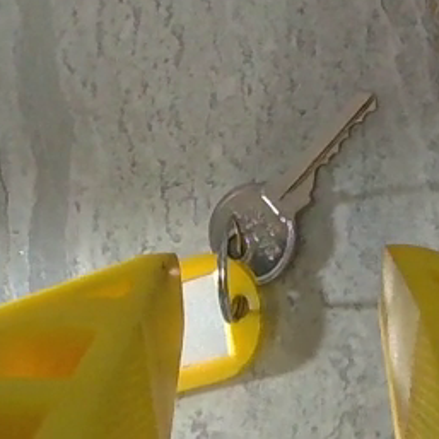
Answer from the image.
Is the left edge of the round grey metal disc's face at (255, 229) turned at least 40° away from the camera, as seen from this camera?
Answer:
no
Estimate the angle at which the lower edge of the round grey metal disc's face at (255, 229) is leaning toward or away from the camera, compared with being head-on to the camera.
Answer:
8° toward
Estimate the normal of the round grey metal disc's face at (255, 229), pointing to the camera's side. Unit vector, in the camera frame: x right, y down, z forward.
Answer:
[-0.46, -0.14, -0.88]
